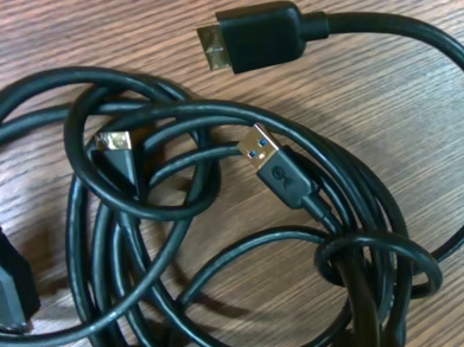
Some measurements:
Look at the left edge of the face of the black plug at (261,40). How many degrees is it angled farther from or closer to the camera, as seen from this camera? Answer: 7° closer
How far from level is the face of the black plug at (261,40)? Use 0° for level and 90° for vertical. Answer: 36°
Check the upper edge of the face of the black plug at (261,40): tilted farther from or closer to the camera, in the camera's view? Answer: closer
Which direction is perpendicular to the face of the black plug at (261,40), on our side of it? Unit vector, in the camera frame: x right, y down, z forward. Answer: [0.07, 0.64, -0.77]
